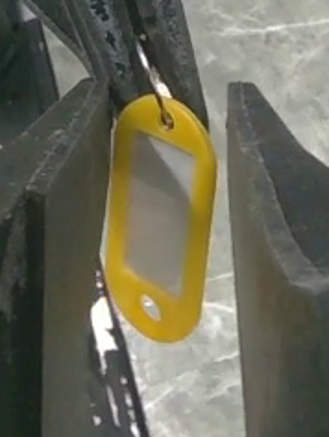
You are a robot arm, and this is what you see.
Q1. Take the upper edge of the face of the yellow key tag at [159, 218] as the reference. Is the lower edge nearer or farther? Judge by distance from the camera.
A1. farther

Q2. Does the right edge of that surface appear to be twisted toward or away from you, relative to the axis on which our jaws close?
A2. toward me

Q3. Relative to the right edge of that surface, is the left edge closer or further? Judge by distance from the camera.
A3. further

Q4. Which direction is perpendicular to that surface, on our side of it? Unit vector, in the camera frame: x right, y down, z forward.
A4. (-0.52, 0.35, -0.78)

